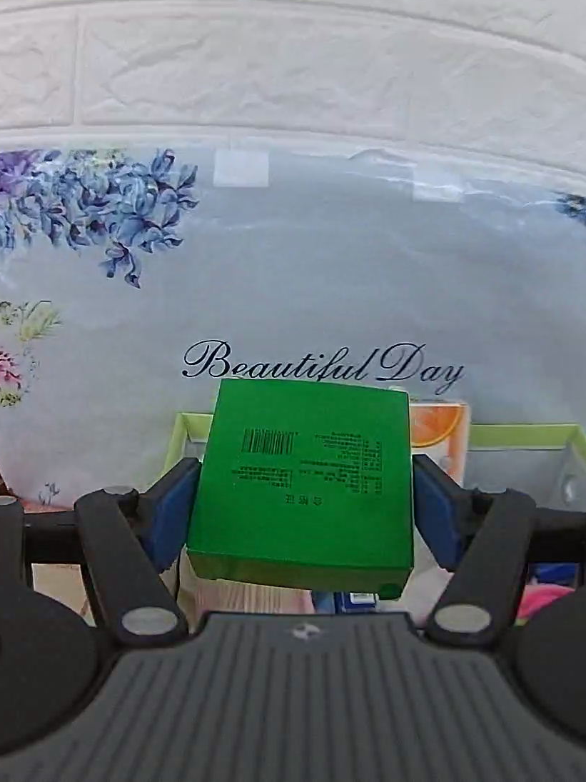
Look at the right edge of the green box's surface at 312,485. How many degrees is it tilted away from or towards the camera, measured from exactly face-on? Towards by 2°
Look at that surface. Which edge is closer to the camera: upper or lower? Lower
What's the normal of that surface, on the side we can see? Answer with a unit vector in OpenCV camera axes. [-0.06, -0.63, -0.77]
